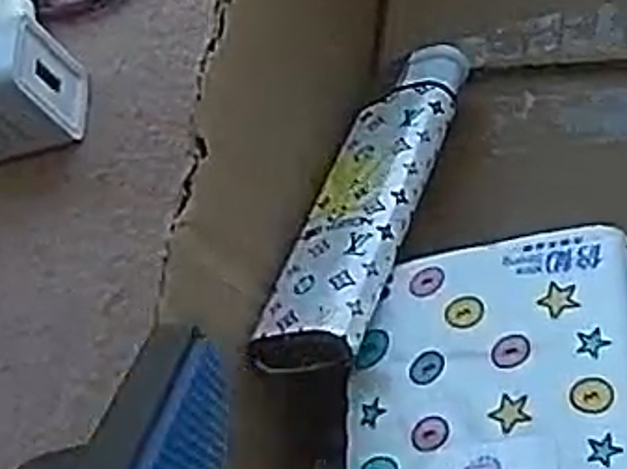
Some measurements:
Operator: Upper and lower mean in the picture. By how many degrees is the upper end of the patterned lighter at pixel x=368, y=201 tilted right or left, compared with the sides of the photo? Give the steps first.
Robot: Ends: upper x=440, y=42; lower x=296, y=360
Result: 24° right
